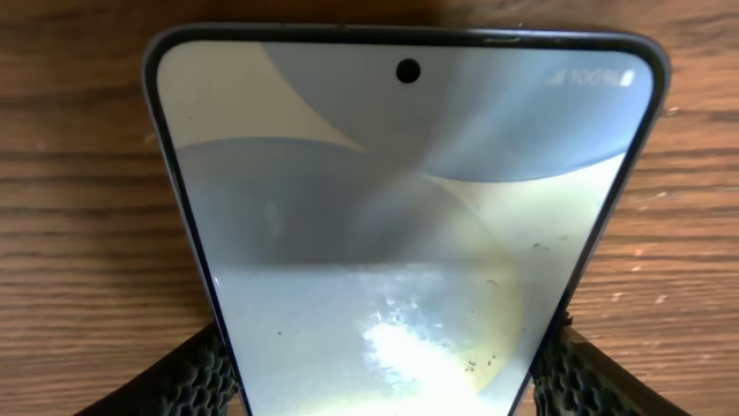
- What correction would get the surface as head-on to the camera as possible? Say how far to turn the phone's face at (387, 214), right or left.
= turn it left by 3°
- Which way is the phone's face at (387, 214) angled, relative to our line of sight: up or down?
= down
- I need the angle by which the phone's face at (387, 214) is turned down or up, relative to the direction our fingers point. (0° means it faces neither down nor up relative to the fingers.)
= down by 5°
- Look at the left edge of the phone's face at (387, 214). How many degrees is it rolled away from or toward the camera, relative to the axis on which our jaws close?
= toward the camera by 1°
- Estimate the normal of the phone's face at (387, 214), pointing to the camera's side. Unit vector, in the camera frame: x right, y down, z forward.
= [0.01, 0.51, -0.86]
